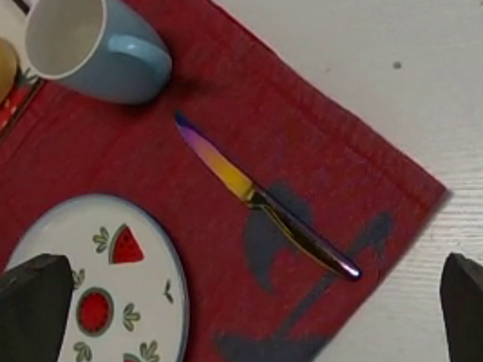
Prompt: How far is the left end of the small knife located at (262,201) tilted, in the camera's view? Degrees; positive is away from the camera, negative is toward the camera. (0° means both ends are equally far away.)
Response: 29

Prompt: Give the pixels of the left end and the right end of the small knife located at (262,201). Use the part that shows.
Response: (168,121) and (356,280)

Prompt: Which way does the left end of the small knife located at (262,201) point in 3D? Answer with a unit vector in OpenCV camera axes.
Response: [-0.66, -0.55, 0.51]

